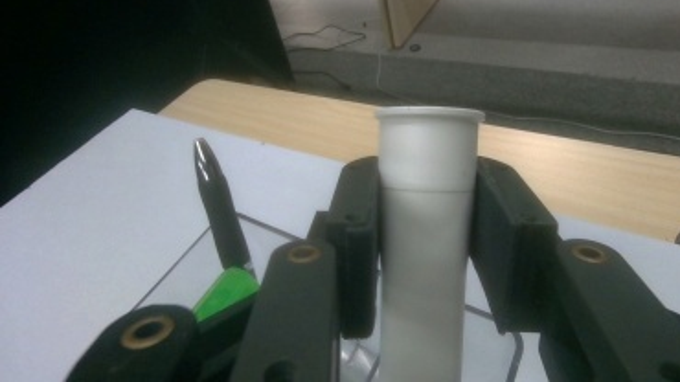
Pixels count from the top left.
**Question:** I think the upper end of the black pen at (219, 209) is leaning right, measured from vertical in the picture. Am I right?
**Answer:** no

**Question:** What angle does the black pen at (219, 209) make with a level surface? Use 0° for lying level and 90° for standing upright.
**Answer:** 63°

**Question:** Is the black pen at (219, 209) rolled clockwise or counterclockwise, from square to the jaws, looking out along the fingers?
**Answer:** counterclockwise

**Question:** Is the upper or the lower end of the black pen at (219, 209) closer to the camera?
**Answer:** upper

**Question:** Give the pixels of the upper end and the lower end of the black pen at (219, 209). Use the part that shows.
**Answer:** (198, 139) and (241, 278)

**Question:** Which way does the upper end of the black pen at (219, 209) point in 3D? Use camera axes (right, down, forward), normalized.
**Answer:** [-0.20, -0.92, -0.34]

